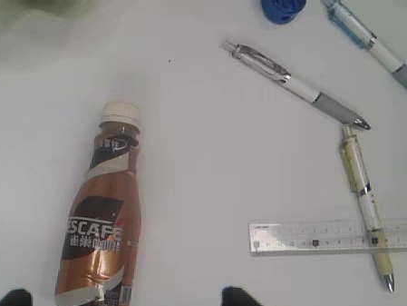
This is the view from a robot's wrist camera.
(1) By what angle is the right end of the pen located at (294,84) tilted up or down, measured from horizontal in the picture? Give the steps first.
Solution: Ends: right (368,130); left (225,40)
Result: Down by 32°.
